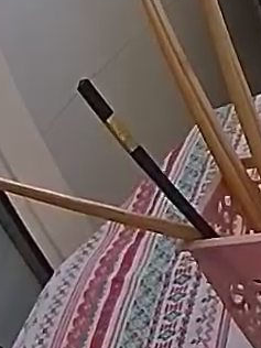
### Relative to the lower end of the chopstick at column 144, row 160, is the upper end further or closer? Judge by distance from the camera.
Closer.

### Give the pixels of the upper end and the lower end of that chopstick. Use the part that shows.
column 80, row 80 and column 213, row 238

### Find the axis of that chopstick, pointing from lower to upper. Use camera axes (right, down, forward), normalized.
[-0.68, -0.71, -0.18]

